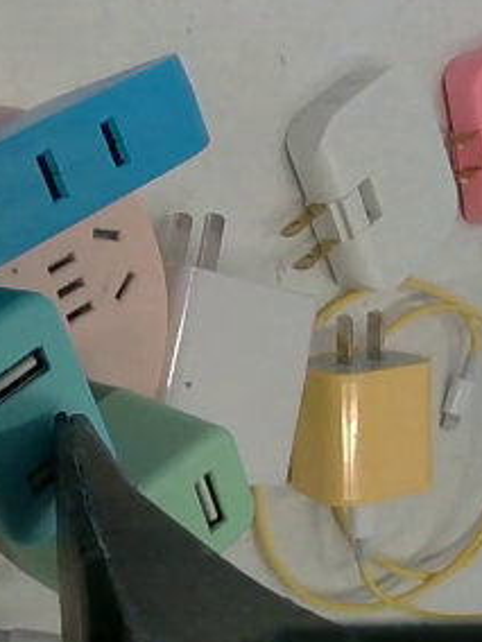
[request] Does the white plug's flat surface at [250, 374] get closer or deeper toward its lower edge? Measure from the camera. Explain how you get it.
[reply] Normal (right, down, forward): [0.72, 0.11, -0.69]
Result: deeper
